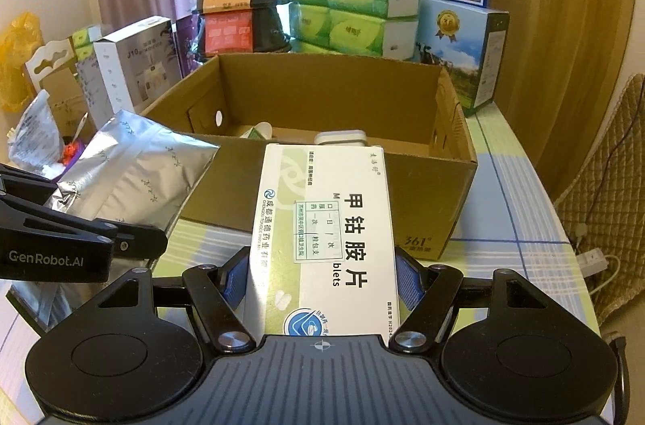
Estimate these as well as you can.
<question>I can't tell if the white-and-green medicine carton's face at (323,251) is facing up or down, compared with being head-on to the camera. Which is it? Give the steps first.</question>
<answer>Normal (right, down, forward): [0.01, -0.48, -0.88]
Result: up</answer>
